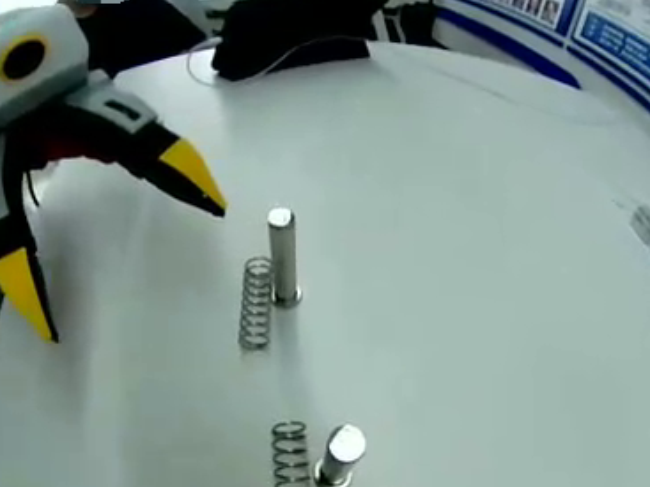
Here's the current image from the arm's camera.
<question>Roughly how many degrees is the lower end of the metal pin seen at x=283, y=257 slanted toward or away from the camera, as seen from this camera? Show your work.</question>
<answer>Ends: lower x=287, y=307; upper x=280, y=207
Axis, upper to lower (right, down, forward): [-0.04, 0.70, 0.71]
Result: 48 degrees away</answer>
